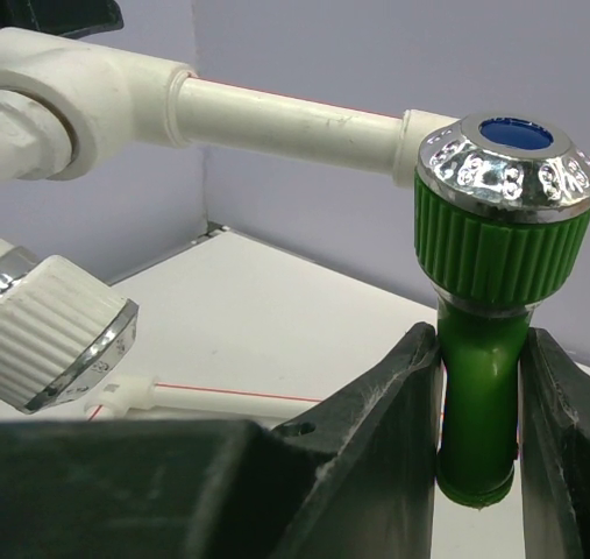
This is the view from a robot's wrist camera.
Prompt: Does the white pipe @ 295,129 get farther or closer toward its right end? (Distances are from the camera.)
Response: closer

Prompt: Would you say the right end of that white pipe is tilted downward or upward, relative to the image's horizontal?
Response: down

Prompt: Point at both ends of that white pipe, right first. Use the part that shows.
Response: 398,147 and 176,107

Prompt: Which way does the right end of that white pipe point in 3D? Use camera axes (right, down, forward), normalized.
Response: [0.96, 0.15, -0.23]

